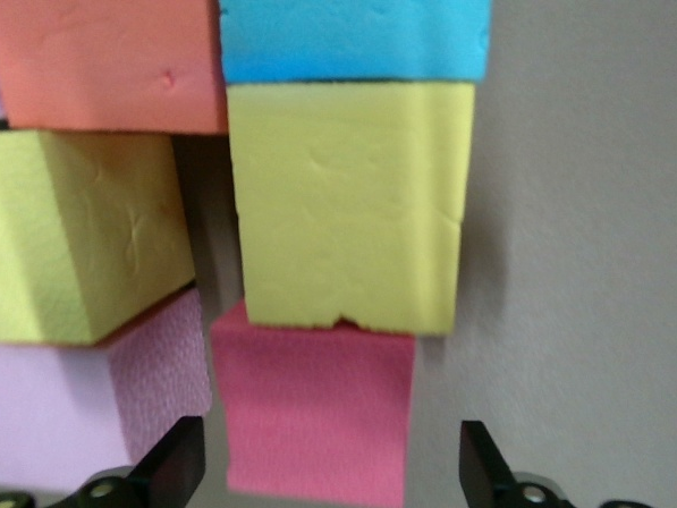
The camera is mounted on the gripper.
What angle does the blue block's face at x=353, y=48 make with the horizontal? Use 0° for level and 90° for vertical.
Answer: 1°.
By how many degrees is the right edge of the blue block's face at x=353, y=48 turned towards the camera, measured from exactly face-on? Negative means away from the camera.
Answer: 8
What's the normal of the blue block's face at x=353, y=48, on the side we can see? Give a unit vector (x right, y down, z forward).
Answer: [-0.17, 0.26, -0.95]
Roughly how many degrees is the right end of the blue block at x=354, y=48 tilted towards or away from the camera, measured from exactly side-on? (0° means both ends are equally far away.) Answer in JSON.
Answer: {"direction": "towards", "degrees": 8}
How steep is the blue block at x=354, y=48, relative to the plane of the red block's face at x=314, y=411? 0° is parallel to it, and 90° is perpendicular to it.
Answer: 1°.
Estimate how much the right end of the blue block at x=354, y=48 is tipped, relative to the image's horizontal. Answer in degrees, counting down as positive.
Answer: -1
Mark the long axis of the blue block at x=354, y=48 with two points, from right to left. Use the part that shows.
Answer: x=488, y=46 and x=220, y=50
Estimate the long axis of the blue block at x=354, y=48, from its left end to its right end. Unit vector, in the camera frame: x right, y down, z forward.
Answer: [0.99, 0.03, -0.16]
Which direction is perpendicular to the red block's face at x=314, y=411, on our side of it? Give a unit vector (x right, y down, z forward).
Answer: [-0.15, 0.27, -0.95]
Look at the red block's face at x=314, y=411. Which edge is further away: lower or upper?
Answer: The lower edge.
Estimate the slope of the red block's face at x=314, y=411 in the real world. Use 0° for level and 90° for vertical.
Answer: 2°.
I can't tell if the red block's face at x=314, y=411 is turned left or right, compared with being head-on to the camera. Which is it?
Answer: Left.
